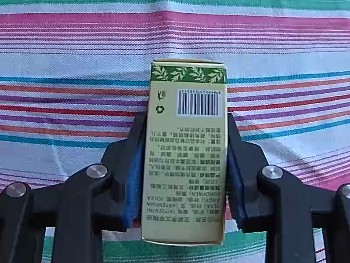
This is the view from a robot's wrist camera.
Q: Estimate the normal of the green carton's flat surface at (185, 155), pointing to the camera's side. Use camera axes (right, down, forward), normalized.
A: [-0.01, -0.14, -0.99]
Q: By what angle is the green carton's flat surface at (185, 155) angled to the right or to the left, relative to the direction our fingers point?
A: 1° right.
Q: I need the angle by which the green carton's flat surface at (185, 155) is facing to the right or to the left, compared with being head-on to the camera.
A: 2° right.
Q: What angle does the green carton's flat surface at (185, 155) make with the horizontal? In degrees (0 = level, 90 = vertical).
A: 8°.
